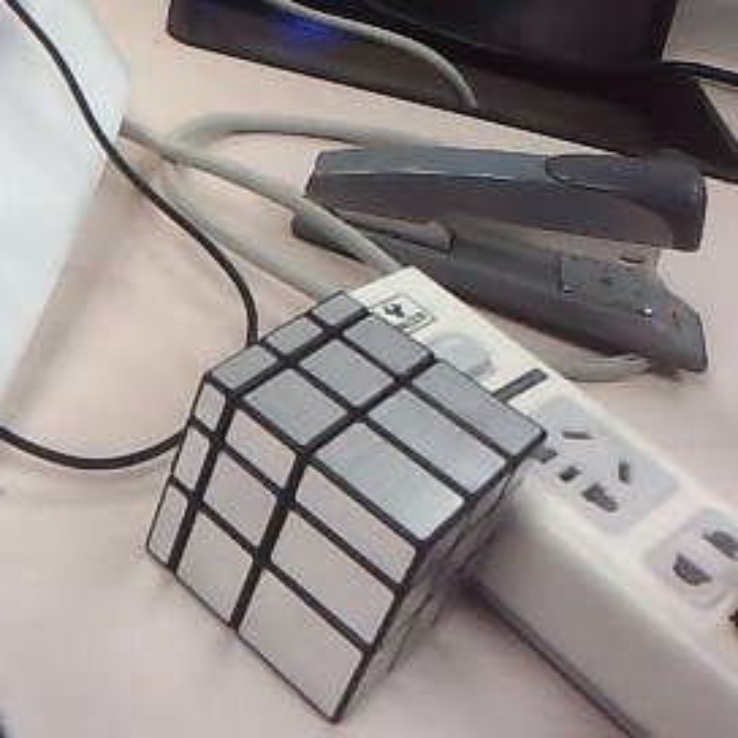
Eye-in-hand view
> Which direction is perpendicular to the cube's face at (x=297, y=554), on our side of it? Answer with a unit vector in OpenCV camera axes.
(-0.50, 0.39, -0.77)
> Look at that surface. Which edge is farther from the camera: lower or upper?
the lower edge
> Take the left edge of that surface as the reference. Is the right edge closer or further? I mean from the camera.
closer
